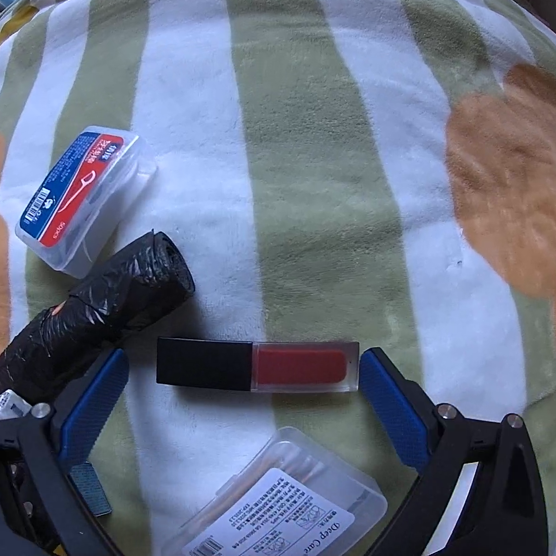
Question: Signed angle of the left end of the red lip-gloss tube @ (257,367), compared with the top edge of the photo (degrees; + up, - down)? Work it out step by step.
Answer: Ends: left (156,357); right (359,369)
Result: 3

